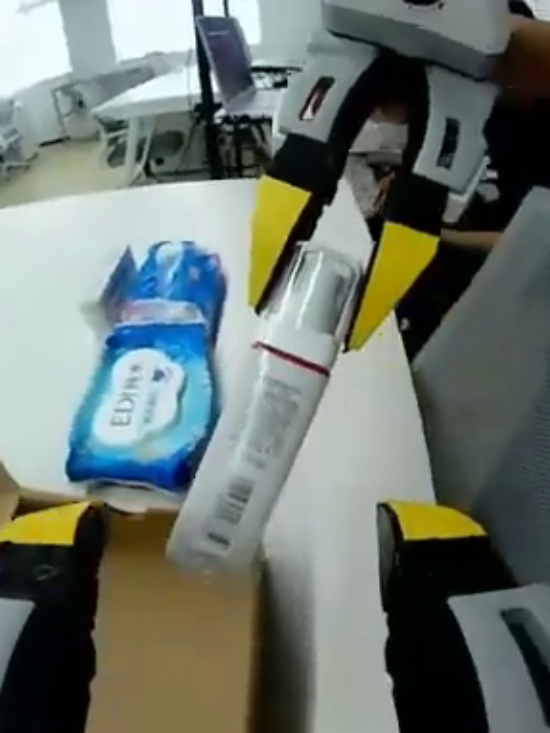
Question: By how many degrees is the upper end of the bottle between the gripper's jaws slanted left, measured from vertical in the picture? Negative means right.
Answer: -23

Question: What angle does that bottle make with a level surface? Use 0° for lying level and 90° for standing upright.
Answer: 32°

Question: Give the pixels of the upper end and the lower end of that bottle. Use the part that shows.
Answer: <336, 252> and <197, 573>

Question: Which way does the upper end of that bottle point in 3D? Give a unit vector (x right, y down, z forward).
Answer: (0.39, -0.92, 0.11)

